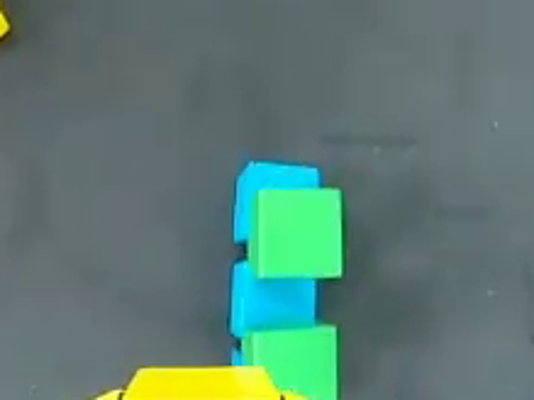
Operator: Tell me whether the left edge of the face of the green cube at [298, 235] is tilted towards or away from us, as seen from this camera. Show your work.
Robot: Normal (right, down, forward): x=0.15, y=-0.17, z=-0.97
Result: towards us
